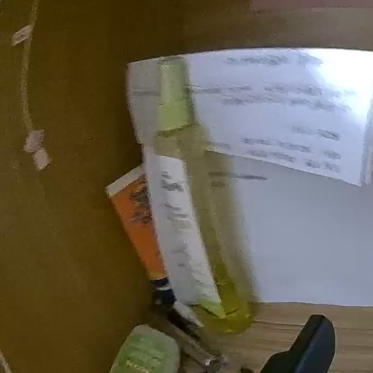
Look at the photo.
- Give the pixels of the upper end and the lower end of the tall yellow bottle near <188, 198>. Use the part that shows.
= <170, 58> and <233, 333>
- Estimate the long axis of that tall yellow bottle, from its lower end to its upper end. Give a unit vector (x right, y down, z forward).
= x=-0.24, y=-0.93, z=-0.27
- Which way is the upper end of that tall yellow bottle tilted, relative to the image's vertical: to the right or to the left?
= left
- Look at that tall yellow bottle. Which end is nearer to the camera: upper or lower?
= upper
